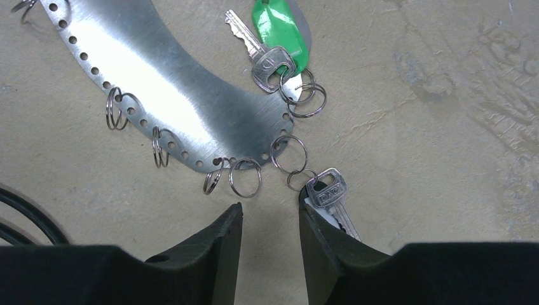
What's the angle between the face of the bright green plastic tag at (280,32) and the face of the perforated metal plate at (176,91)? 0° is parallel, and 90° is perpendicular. 5°
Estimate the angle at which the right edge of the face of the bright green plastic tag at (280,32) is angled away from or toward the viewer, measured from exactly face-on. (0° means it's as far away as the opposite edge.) 4° away from the viewer
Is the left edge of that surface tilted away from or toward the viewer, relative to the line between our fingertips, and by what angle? 2° toward the viewer
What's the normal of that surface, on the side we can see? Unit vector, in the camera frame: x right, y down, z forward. (0.02, 0.01, -1.00)
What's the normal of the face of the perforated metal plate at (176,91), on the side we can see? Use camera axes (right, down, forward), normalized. (0.10, 0.04, -0.99)
